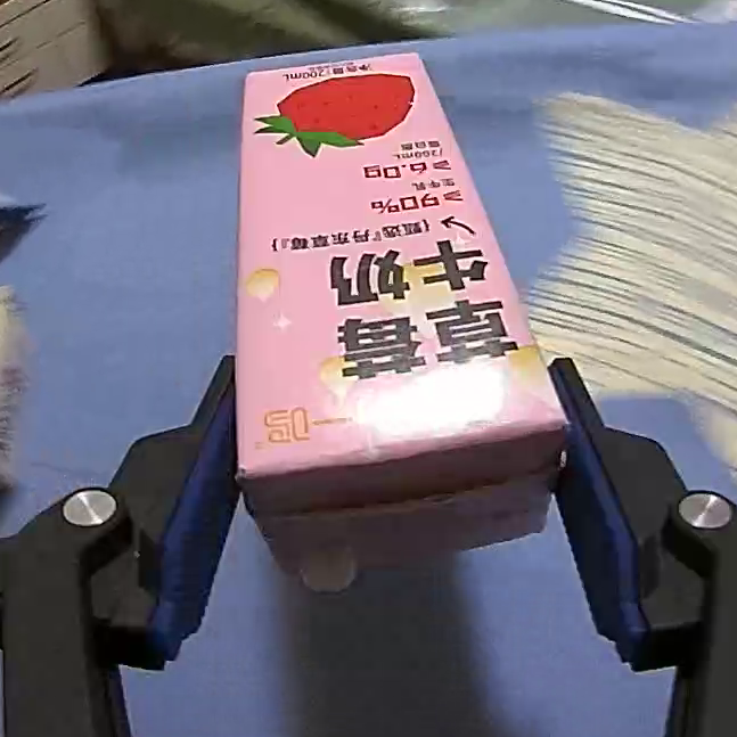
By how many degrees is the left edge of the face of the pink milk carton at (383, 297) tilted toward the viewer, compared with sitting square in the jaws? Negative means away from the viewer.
-3

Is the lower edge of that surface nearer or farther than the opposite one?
Nearer

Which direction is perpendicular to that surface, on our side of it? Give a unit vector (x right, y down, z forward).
x=-0.07, y=-0.59, z=-0.80

